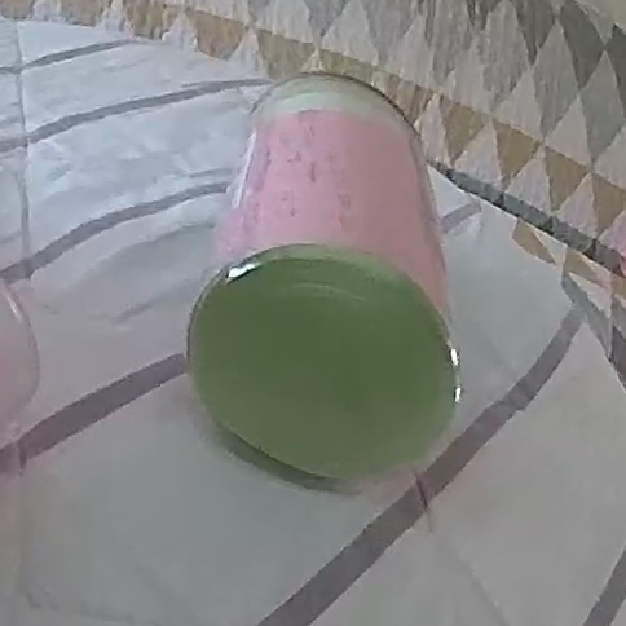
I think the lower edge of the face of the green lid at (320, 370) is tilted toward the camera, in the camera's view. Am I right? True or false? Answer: false
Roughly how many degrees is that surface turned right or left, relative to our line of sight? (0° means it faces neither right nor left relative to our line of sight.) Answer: 6 deg left
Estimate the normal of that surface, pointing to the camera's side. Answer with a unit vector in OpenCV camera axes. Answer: x=-0.08, y=0.48, z=-0.87
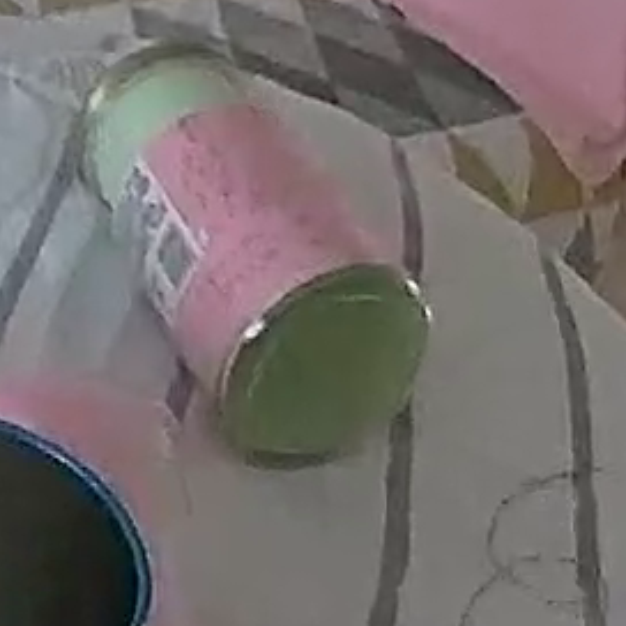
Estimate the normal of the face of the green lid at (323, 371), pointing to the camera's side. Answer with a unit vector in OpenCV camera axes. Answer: x=0.42, y=0.54, z=-0.73
